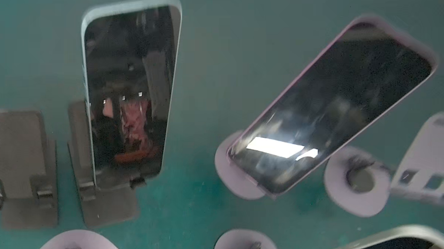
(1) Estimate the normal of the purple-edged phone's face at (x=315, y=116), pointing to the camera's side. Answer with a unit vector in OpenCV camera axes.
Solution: (0.02, 0.10, -1.00)
